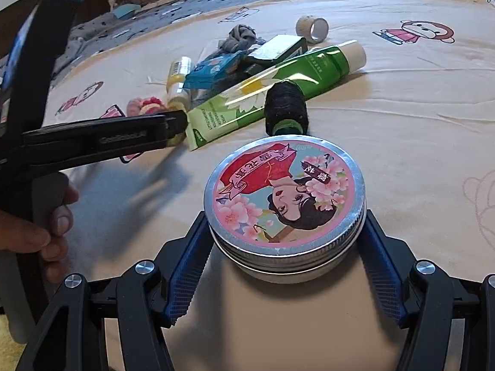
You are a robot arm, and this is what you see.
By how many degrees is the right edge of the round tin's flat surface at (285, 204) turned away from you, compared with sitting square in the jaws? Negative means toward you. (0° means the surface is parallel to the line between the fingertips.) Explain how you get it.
Normal (right, down, forward): x=-0.20, y=-0.65, z=-0.73
Line between the fingertips: x=0.99, y=0.01, z=-0.13
Result: -6
